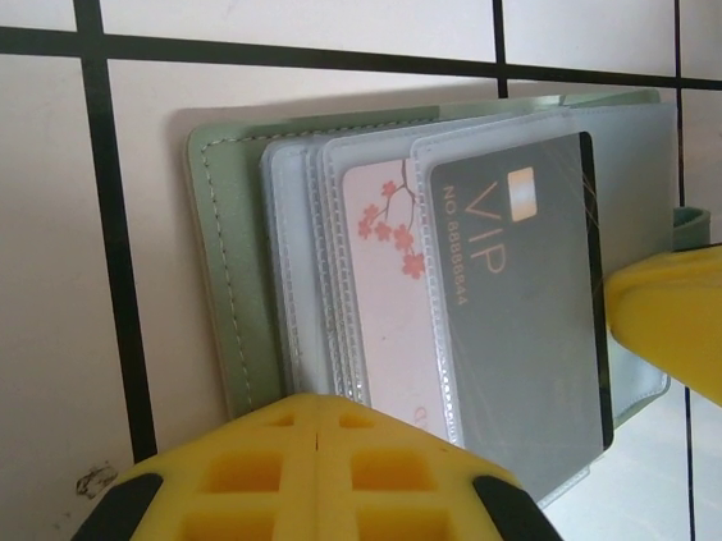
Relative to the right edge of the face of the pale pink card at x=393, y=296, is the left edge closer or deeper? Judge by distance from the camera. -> Closer
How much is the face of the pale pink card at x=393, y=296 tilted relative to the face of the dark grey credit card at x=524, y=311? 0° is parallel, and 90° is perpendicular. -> 4 deg
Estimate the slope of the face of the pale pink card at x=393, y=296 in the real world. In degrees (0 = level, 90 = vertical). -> 4 deg
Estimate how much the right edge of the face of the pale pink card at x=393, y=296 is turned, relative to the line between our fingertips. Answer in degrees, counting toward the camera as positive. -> -29
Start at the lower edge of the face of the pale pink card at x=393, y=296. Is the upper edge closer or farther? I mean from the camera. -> Closer
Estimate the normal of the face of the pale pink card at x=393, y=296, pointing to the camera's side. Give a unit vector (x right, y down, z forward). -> x=0.56, y=0.12, z=-0.82
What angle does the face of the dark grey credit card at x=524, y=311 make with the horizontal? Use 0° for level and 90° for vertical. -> 0 deg
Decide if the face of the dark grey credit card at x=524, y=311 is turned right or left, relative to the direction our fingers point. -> Right
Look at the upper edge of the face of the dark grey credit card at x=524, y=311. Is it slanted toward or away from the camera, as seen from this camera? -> Toward
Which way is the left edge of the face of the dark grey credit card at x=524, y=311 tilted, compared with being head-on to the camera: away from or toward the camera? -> Toward
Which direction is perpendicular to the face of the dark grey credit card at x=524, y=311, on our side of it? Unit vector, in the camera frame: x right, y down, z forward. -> x=0.61, y=0.09, z=-0.79
